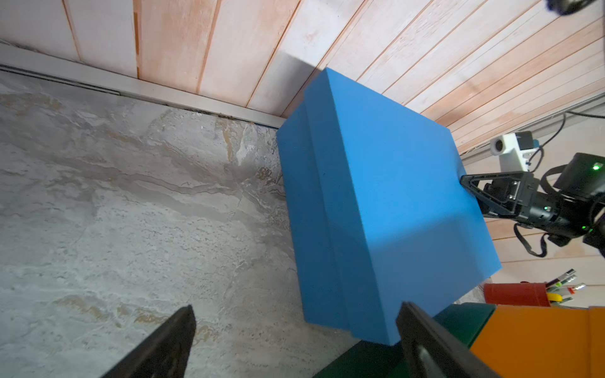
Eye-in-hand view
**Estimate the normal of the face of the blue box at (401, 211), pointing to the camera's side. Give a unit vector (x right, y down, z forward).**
(0.56, -0.31, -0.77)

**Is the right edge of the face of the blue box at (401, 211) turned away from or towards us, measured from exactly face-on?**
away from us

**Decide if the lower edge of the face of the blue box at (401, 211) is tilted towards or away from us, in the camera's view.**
towards us

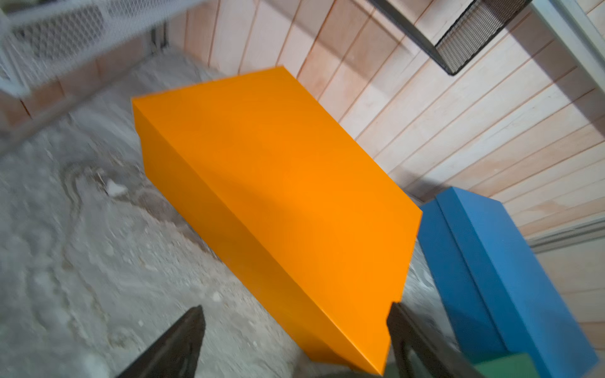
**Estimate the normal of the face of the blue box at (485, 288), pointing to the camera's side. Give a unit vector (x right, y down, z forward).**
(-0.92, -0.18, -0.35)

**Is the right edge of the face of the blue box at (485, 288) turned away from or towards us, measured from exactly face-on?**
towards us

